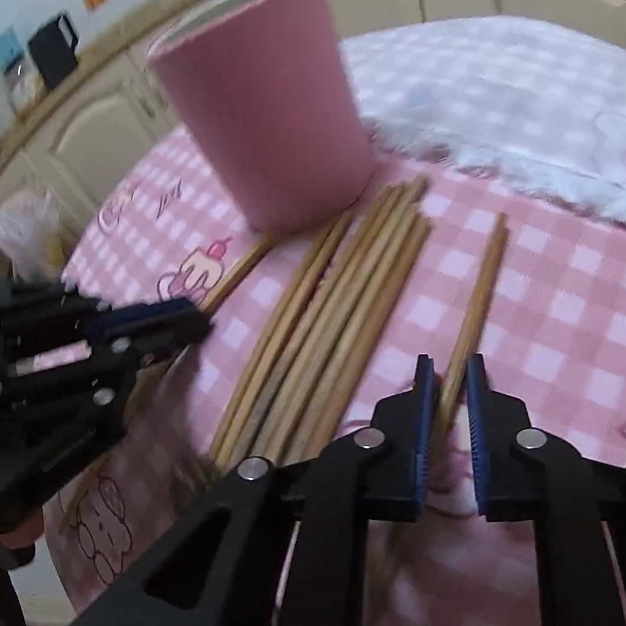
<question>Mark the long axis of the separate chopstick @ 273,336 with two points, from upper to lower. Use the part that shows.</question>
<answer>348,211 and 212,466</answer>
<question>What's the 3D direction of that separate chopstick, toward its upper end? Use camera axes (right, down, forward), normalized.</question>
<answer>x=0.48, y=-0.85, z=0.23</answer>
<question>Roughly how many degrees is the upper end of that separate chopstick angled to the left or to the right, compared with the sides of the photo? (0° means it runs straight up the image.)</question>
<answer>right by 28°</answer>
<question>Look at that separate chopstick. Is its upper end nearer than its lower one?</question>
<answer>no</answer>
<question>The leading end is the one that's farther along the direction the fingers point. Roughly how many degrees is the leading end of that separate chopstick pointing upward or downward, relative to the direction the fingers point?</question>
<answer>up by 45°</answer>
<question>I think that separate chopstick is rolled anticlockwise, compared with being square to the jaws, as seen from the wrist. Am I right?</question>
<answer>no</answer>
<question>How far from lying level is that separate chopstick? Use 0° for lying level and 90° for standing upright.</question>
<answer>1°</answer>
